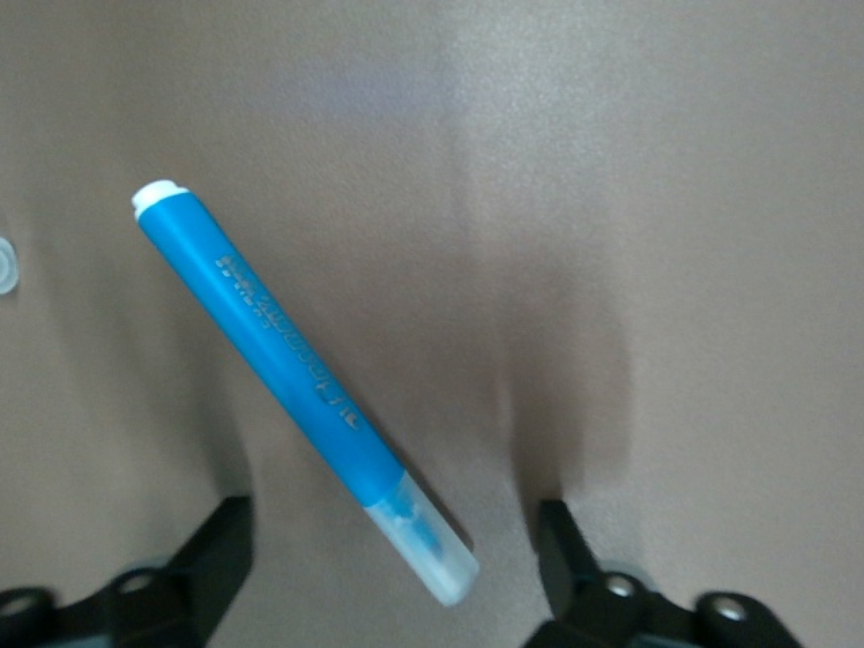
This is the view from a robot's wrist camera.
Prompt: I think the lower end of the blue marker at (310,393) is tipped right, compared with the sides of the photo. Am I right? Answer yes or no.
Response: Yes

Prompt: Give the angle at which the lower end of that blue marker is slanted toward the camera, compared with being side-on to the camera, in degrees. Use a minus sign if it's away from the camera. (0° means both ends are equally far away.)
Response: -8

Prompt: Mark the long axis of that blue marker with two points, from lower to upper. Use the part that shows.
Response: (467,593) and (148,184)

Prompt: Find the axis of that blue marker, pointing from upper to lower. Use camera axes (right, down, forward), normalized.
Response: (0.58, 0.80, 0.14)

